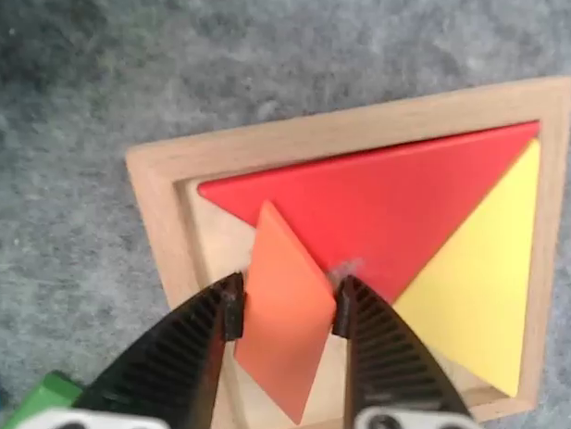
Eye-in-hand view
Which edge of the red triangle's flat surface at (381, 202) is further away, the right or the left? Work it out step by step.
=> Normal (right, down, forward): (0.18, 0.35, -0.92)
Result: Right
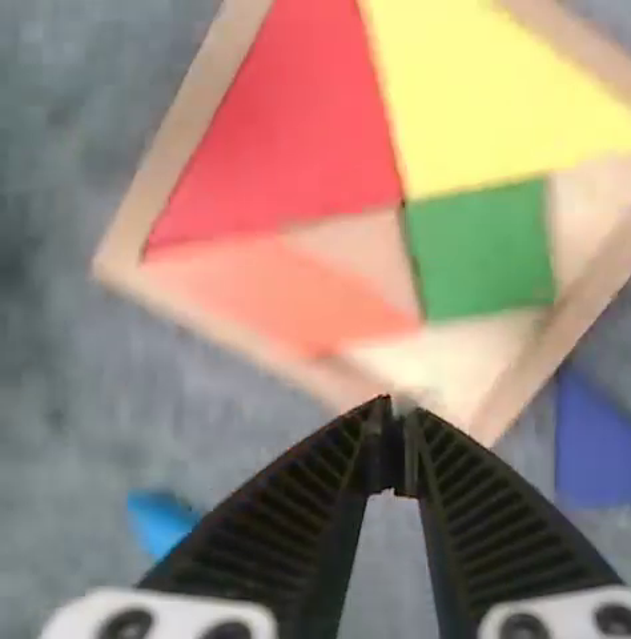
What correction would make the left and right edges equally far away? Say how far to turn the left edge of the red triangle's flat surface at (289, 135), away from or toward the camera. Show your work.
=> Normal (right, down, forward): (-0.20, 0.29, -0.93)
Result: Turn it 14° toward the camera
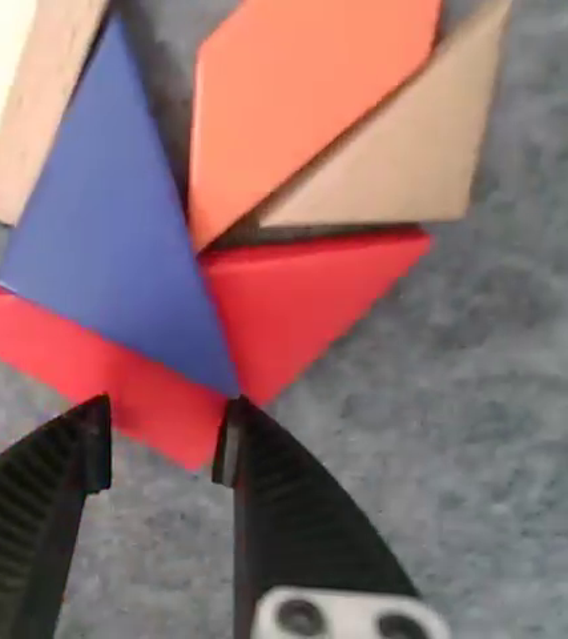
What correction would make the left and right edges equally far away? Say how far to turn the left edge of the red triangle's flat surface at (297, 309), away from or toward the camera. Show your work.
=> Normal (right, down, forward): (0.15, 0.55, -0.82)
Result: Turn it 11° away from the camera
